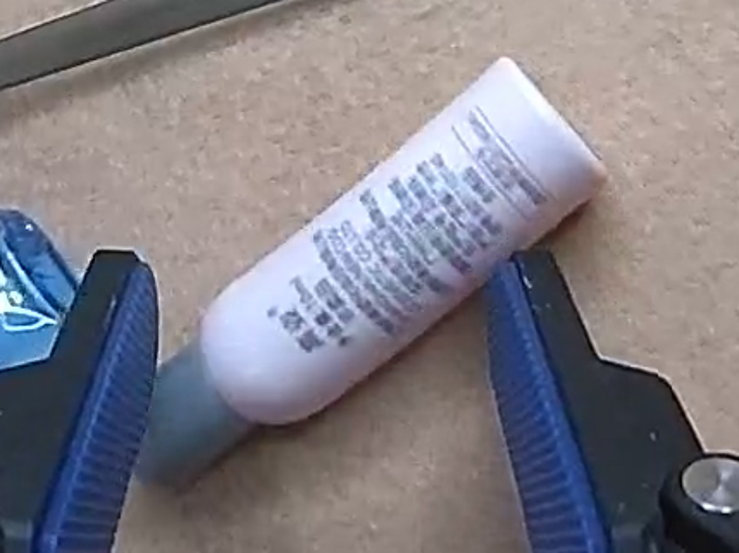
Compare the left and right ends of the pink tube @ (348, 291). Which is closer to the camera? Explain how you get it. Ends: right (558, 108); left (132, 465)
Axis, left to right (right, down, forward): (0.72, -0.61, -0.33)
Result: Right.
